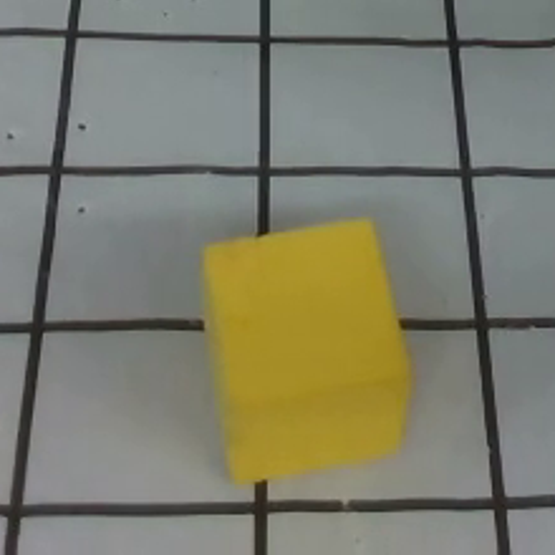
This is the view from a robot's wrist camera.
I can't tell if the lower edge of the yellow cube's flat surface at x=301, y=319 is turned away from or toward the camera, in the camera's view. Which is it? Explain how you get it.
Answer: Normal (right, down, forward): (-0.03, -0.48, -0.88)
Result: Toward the camera.
